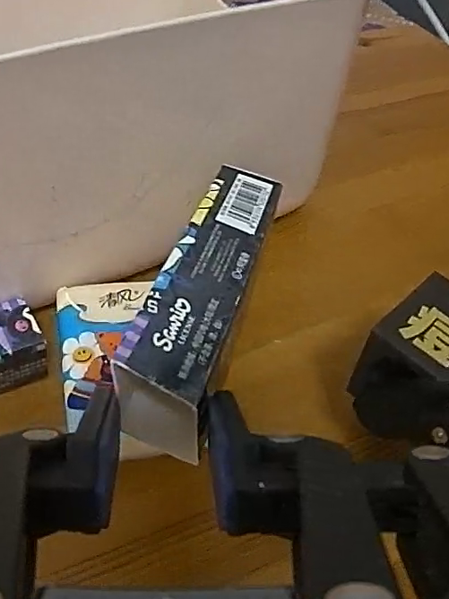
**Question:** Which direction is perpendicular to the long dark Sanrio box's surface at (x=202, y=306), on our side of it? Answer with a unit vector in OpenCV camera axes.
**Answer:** x=0.12, y=-0.69, z=-0.71

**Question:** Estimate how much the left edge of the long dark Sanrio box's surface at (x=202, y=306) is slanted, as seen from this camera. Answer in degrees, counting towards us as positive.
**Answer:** 7

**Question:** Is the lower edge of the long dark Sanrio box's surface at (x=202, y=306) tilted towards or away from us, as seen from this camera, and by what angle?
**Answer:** 44° towards

